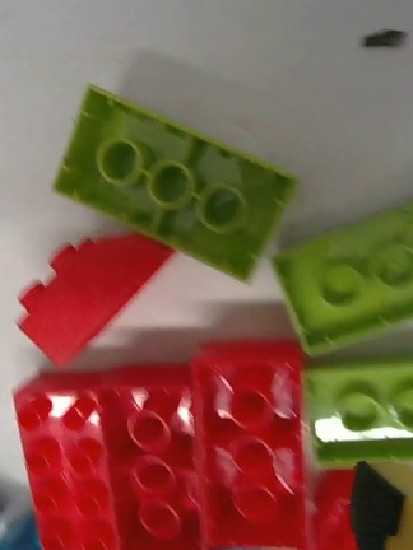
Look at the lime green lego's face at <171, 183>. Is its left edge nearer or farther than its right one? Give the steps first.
Normal (right, down, forward): [-0.11, 0.14, -0.98]
Result: farther
